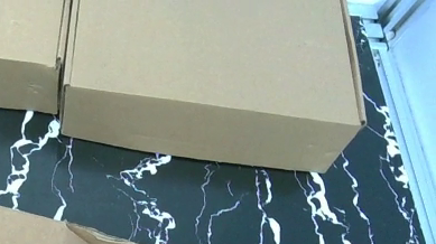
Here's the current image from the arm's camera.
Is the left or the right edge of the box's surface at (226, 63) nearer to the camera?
left
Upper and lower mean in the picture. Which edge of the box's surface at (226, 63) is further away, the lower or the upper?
upper
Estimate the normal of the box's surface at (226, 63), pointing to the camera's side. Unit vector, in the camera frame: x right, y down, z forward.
[0.34, -0.59, -0.73]
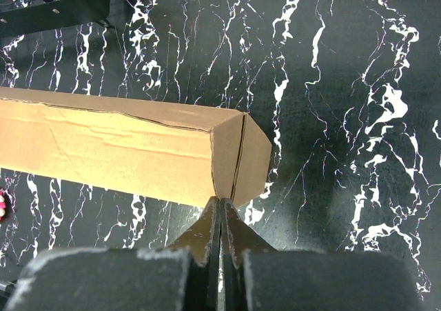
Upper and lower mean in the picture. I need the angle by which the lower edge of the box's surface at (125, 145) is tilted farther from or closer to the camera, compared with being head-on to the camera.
5° farther
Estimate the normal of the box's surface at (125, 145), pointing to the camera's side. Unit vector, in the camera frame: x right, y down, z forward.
[-0.32, 0.09, -0.94]
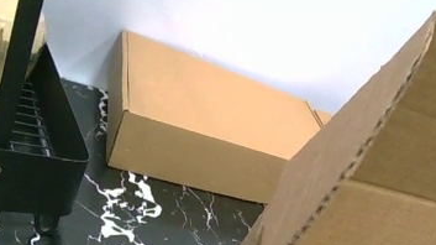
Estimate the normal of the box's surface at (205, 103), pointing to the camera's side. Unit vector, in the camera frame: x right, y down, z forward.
[0.40, -0.81, -0.43]
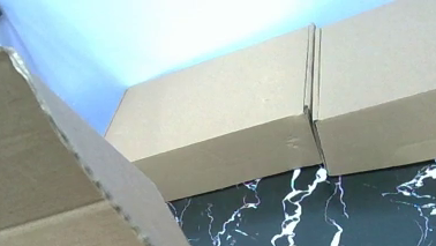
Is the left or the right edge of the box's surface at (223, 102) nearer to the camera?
right
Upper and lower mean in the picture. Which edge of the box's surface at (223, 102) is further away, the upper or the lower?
upper
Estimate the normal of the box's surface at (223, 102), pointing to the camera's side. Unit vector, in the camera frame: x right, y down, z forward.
[-0.39, -0.79, -0.47]
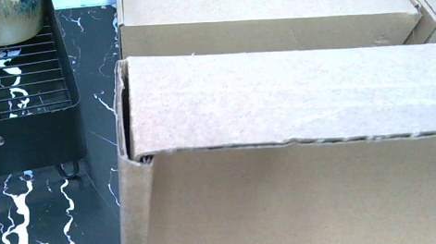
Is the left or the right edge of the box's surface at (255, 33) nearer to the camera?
left
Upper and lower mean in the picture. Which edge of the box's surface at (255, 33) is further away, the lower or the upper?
lower
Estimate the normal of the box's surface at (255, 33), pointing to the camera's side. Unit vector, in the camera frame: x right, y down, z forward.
[0.18, 0.64, -0.75]
